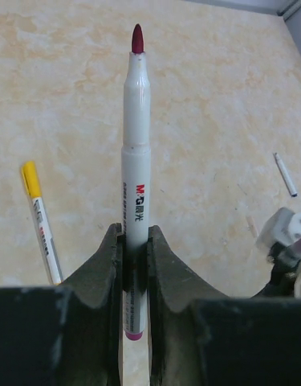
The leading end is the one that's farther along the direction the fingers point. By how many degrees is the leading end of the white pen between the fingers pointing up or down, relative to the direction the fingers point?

Up by 70°.

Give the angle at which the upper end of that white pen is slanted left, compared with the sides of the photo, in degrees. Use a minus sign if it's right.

0

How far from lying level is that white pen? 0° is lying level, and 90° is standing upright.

43°.

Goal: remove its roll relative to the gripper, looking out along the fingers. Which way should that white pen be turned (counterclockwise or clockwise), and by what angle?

Turn it counterclockwise by 1°.

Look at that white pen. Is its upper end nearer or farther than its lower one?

Nearer.

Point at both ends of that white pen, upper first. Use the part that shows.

(x=136, y=24) and (x=136, y=339)

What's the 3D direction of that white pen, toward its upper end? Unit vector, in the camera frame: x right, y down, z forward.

x=0.02, y=-0.87, z=-0.49

